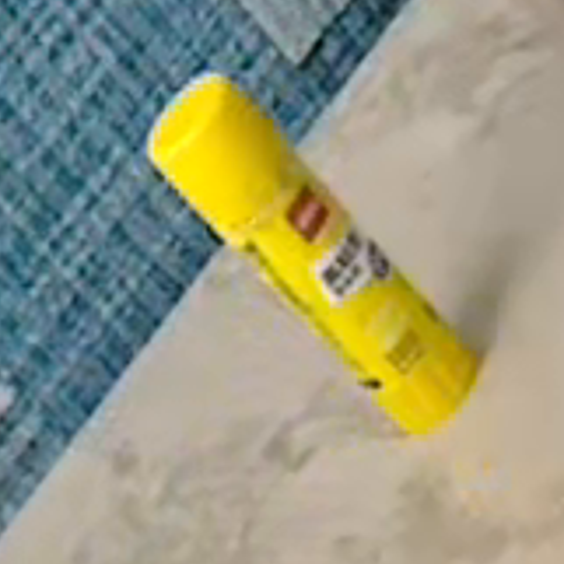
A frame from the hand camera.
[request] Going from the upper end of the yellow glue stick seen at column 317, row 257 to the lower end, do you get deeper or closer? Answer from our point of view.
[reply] deeper
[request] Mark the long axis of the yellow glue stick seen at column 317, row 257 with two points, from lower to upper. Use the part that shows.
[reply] column 457, row 411 and column 175, row 100
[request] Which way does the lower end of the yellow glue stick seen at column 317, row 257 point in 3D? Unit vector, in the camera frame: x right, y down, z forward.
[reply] [0.63, 0.63, 0.45]
